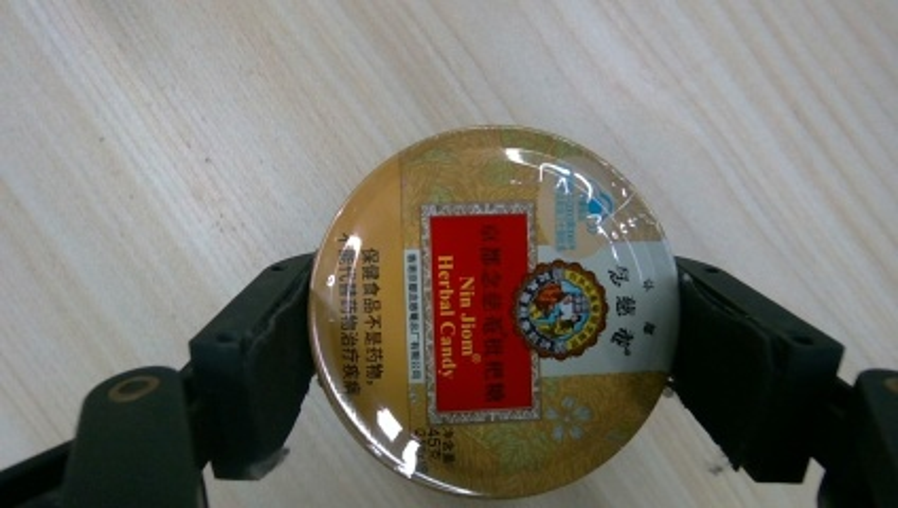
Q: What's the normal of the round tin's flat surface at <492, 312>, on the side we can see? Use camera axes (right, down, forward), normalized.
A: [0.06, 0.03, -1.00]
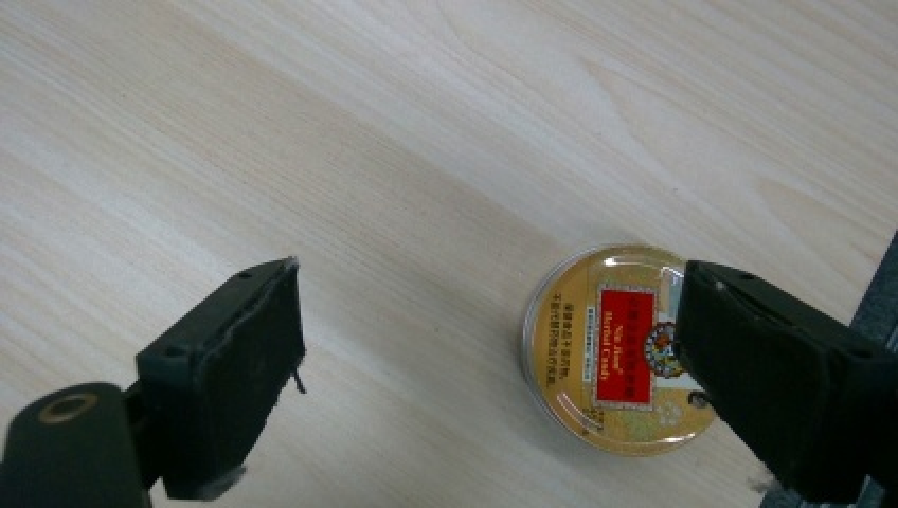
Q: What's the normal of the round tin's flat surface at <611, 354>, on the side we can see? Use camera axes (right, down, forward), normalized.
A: [0.06, -0.10, -0.99]
